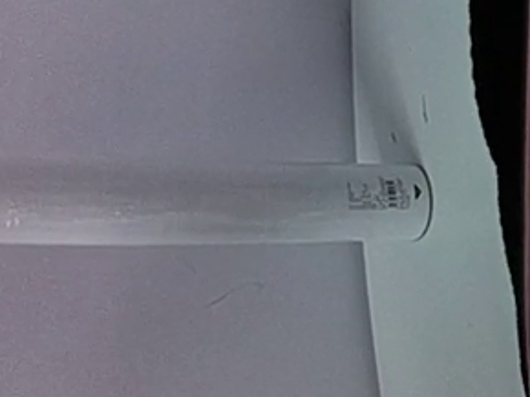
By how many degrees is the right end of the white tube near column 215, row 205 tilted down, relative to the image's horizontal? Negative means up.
0
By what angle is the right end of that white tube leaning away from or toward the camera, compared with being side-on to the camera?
10 degrees away
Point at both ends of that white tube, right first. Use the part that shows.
column 430, row 204 and column 0, row 202
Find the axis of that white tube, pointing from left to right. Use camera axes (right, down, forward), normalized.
[0.97, 0.00, 0.23]
